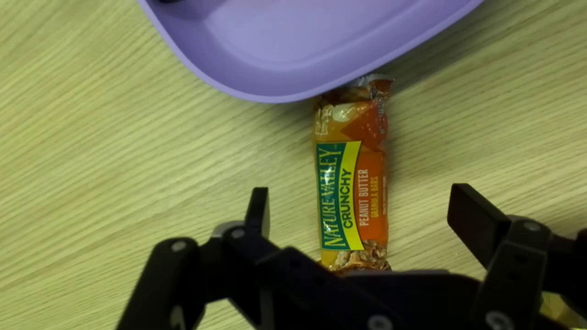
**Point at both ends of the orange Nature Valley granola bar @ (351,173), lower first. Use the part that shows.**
(354,273) and (348,75)

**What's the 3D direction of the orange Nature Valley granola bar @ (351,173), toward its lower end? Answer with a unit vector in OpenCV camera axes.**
[0.08, 0.96, 0.26]

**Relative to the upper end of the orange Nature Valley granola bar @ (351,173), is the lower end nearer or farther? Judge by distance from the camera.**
farther

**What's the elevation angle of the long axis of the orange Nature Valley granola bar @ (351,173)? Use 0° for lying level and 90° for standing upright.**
1°

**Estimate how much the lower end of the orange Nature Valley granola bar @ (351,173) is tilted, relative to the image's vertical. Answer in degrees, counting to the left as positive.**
-2

